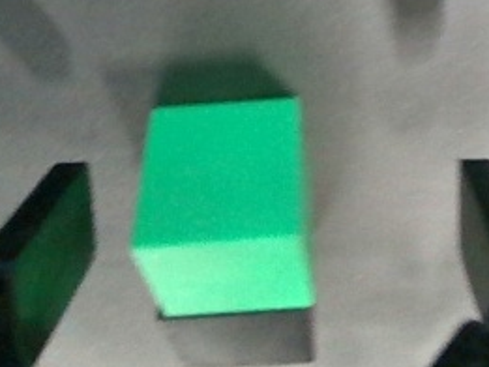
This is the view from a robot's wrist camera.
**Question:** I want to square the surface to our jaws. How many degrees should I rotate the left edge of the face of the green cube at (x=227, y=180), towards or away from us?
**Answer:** Turn it towards us by 3°.

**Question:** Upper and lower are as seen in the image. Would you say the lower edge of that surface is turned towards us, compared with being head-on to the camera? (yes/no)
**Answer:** Yes.

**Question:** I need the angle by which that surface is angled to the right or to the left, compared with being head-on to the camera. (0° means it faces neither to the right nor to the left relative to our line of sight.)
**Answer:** Left by 11°.

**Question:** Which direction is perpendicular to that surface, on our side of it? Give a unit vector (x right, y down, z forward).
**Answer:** (-0.14, -0.57, -0.81)

